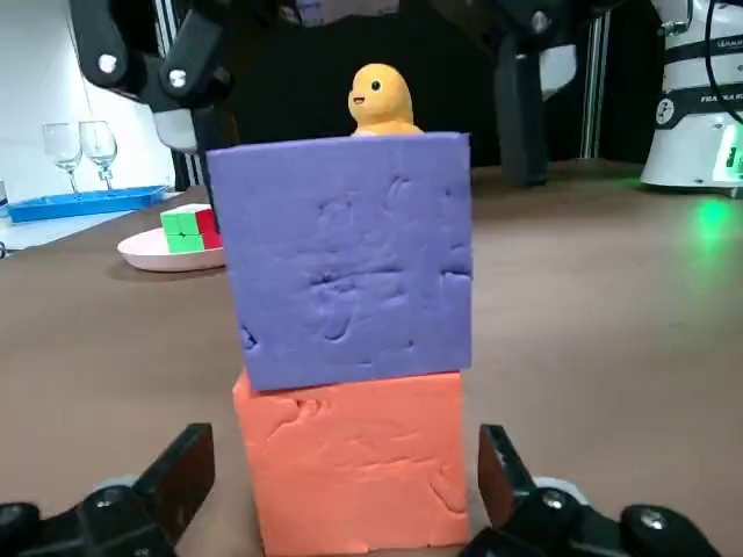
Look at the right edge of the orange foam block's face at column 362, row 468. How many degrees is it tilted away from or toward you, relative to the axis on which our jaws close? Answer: 3° away from me
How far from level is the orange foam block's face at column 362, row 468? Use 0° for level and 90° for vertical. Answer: 87°
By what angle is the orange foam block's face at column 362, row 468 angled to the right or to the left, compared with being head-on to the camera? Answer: 1° to the right
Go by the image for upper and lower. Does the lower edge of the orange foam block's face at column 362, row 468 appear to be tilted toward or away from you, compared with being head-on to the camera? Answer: away from me
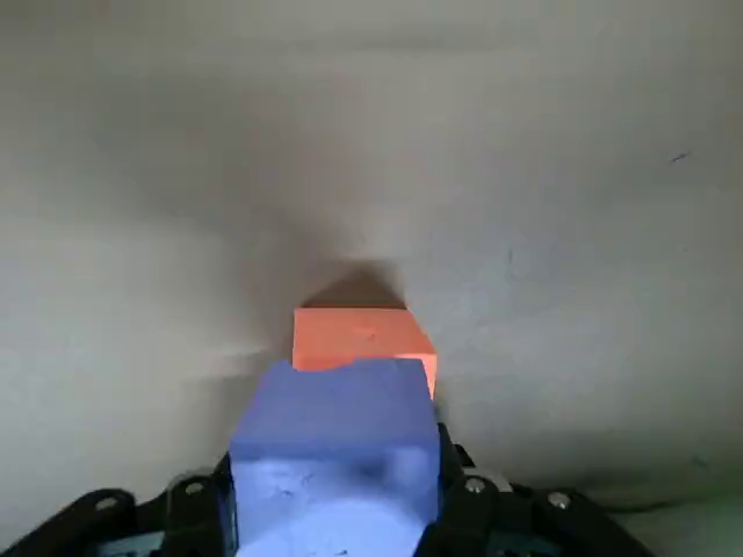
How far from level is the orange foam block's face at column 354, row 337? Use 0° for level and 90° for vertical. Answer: 85°
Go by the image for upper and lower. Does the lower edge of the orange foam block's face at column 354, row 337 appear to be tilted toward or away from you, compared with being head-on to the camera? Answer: toward me
